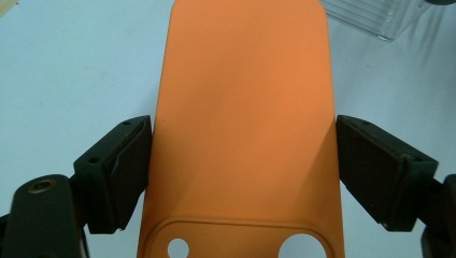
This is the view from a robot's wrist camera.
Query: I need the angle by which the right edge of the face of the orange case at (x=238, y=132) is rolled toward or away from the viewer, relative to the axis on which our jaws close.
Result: 0 degrees
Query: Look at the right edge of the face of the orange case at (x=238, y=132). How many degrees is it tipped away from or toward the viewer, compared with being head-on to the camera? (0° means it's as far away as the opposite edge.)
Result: 2 degrees away
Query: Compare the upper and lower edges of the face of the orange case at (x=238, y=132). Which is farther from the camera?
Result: upper
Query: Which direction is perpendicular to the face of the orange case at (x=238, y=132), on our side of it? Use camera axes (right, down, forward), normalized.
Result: x=0.00, y=-0.26, z=-0.97
